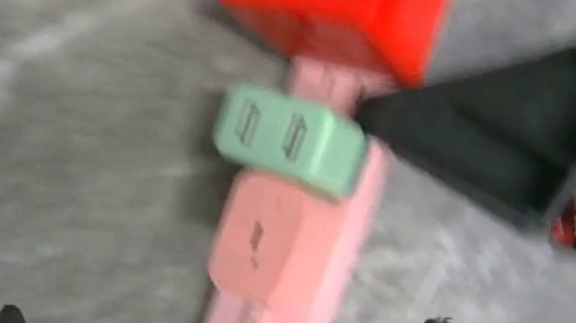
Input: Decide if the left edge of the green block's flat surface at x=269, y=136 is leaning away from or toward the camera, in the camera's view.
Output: away
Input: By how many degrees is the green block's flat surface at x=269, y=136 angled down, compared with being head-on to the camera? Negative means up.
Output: -16
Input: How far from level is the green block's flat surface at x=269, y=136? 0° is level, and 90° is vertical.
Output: 70°
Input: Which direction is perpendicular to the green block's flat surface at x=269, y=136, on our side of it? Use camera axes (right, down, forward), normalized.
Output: x=-0.44, y=-0.22, z=-0.87
